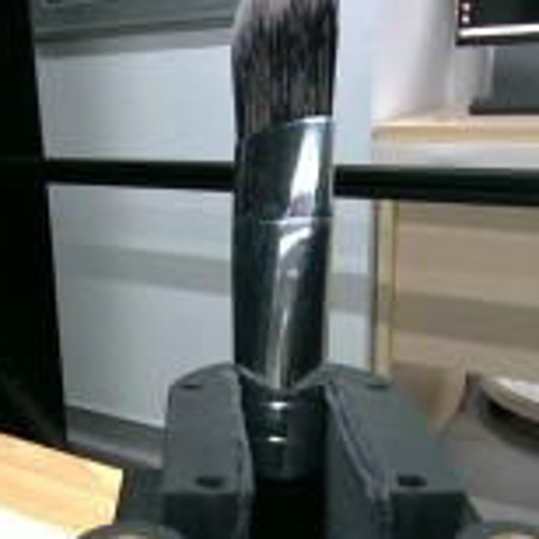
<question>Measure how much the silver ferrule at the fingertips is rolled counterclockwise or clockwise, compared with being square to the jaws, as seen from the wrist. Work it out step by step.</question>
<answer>Ends: upper <289, 121>; lower <276, 474>
Axis, lower to upper (right, down, forward): x=0.03, y=-1.00, z=-0.01
Fingers: x=-0.07, y=-0.16, z=0.98
Result: 1 deg clockwise</answer>
